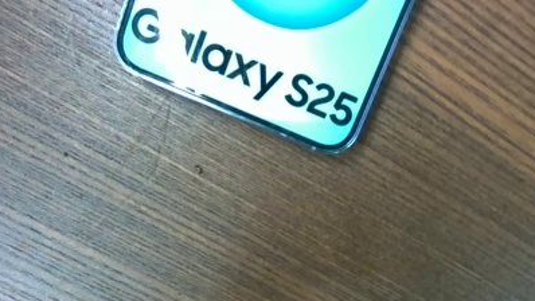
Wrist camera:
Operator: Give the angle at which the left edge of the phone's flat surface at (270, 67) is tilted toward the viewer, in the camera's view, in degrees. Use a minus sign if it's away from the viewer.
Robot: -4
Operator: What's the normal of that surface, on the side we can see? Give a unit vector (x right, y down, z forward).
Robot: [-0.09, -0.04, -1.00]
